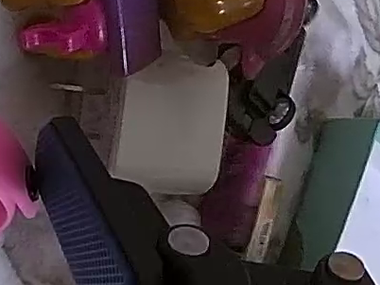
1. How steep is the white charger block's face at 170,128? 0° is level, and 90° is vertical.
2 deg.
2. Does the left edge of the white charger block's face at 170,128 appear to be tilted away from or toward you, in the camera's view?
Toward.
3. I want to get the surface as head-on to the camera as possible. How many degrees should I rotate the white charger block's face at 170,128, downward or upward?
Turn it 6 deg up.
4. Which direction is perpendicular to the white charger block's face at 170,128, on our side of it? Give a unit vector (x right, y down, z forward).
[0.69, 0.10, -0.72]
